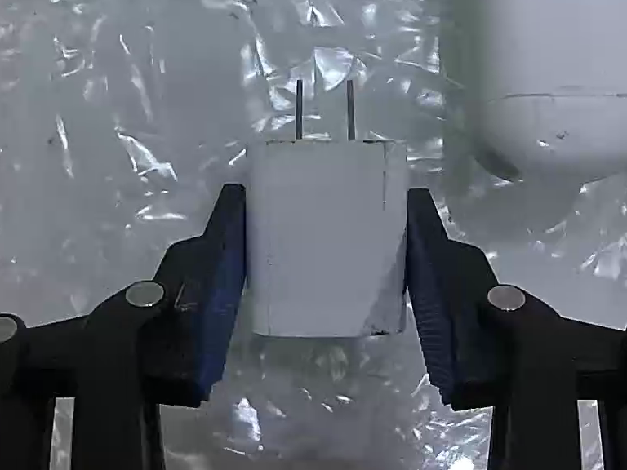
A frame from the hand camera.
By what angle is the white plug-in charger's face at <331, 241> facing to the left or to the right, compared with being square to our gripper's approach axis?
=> 2 degrees left
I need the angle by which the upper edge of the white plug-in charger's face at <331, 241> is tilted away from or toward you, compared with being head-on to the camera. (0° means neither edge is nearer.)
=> 9 degrees toward
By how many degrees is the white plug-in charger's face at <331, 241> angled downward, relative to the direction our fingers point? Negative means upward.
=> -26
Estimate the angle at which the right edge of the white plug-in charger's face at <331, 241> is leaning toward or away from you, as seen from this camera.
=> 1 degree toward
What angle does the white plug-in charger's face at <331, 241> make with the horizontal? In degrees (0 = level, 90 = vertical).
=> 4 degrees
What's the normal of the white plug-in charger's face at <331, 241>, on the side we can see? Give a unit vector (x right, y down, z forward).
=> (-0.05, 0.14, -0.99)
